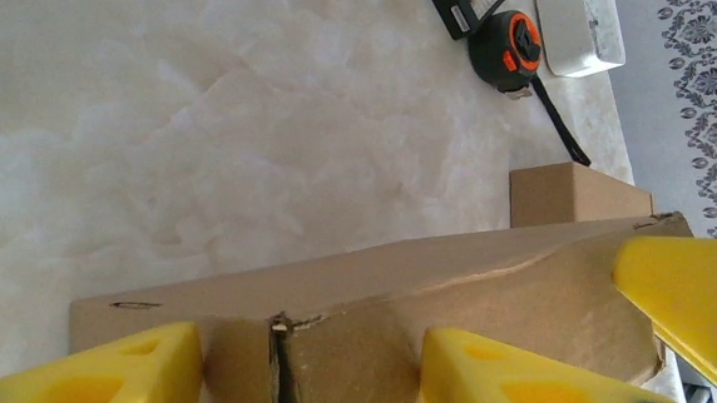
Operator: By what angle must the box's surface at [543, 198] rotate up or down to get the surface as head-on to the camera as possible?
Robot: turn it 7° down
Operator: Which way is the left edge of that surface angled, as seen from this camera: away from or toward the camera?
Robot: away
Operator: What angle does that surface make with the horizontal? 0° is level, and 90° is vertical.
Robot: 88°
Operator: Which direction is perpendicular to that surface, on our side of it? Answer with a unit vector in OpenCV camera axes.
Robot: [-0.76, -0.11, -0.64]
